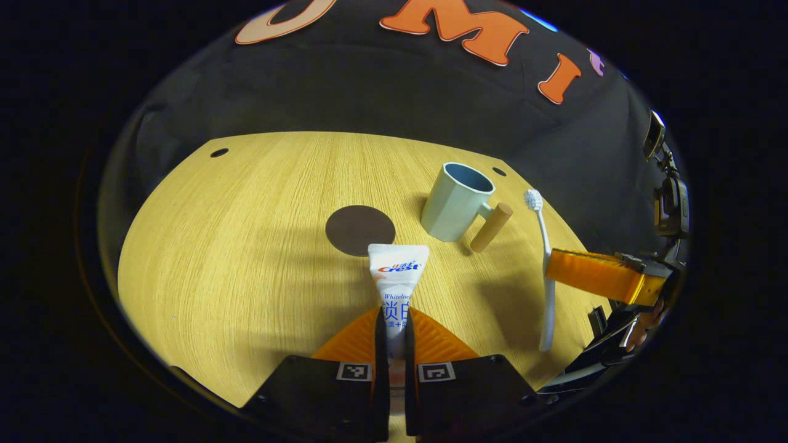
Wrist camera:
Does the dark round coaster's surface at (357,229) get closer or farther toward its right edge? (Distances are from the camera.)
farther

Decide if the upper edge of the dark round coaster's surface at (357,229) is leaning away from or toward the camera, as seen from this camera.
away

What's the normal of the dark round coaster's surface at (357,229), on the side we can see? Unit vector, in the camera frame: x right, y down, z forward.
(0.25, -0.67, -0.70)

